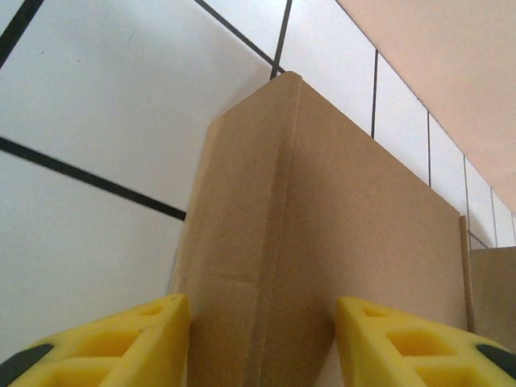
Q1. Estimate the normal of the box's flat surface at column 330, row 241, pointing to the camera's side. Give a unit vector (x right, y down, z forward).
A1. x=0.66, y=-0.18, z=-0.73

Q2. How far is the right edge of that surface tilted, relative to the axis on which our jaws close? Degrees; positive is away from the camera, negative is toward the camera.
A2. 41

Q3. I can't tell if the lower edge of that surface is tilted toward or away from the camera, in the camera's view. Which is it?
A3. Toward.

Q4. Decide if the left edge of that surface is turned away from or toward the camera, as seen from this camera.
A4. Toward.

